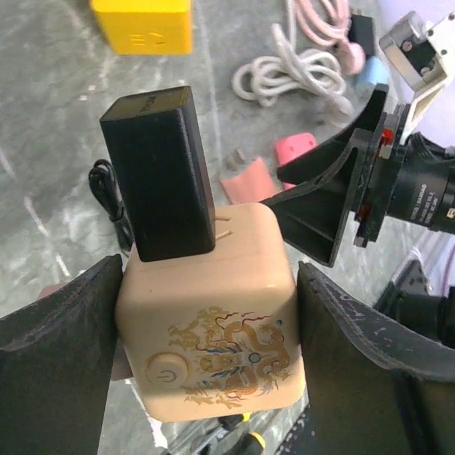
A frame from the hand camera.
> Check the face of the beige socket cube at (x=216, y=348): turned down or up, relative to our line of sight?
down
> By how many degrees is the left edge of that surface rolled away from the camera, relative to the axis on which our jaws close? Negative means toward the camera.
-1
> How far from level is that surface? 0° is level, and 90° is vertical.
50 degrees
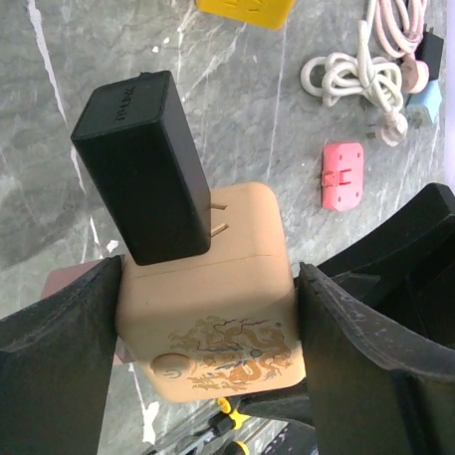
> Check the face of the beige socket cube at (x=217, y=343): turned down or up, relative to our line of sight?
down
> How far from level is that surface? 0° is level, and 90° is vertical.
49 degrees
